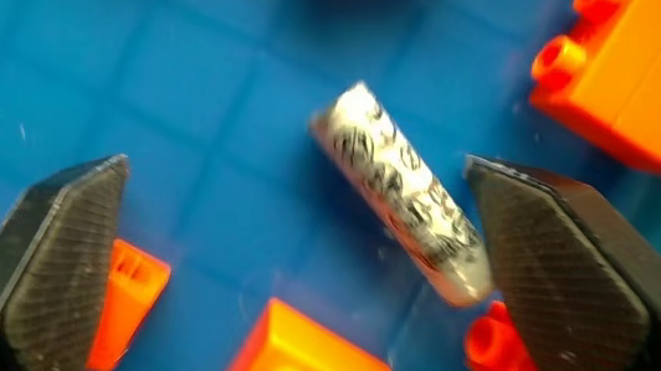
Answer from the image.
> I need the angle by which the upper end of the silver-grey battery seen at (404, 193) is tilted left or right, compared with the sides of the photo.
36° left
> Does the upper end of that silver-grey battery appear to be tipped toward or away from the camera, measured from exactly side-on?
Toward
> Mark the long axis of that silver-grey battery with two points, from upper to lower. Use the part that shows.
(335, 98) and (482, 300)
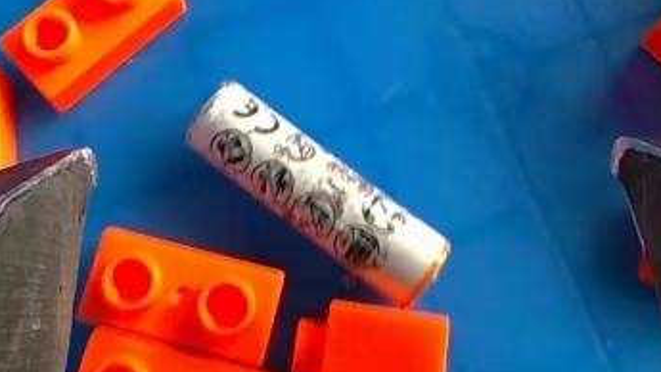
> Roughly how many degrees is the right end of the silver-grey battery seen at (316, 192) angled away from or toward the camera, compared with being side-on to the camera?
6° toward
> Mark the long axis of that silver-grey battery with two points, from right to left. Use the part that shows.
(431, 284) and (205, 104)
